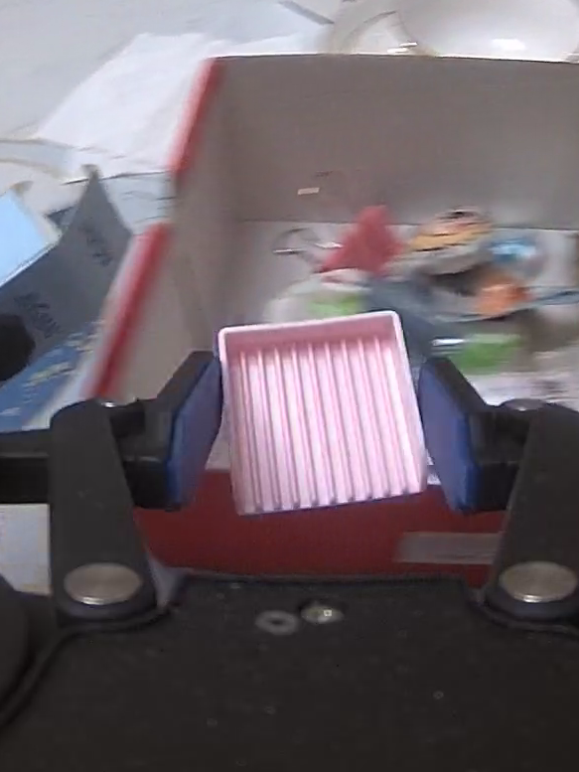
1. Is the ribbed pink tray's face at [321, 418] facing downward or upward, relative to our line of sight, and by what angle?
Up by 17 deg.
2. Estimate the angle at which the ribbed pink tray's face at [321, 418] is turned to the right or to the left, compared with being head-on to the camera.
Right by 3 deg.
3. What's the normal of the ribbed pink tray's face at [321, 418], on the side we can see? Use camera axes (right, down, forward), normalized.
(0.01, -0.33, -0.94)
